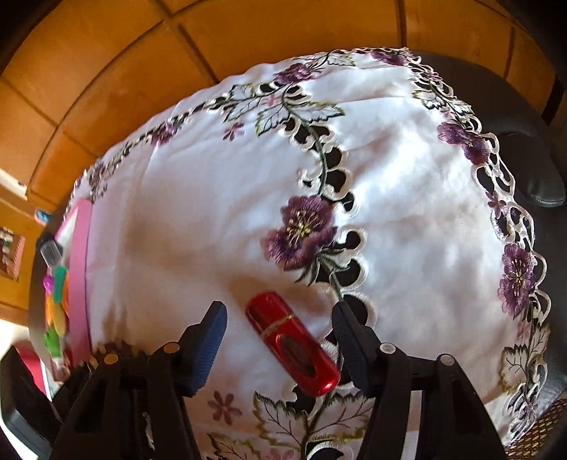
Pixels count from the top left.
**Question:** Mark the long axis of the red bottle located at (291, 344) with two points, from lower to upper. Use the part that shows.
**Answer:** (329, 391) and (255, 295)

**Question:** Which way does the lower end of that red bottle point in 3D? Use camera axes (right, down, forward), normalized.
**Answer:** x=0.58, y=0.64, z=-0.50

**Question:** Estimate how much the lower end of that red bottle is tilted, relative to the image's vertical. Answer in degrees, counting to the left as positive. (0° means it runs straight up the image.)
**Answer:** -37

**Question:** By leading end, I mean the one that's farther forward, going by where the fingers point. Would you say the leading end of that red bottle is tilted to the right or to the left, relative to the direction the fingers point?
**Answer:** to the left

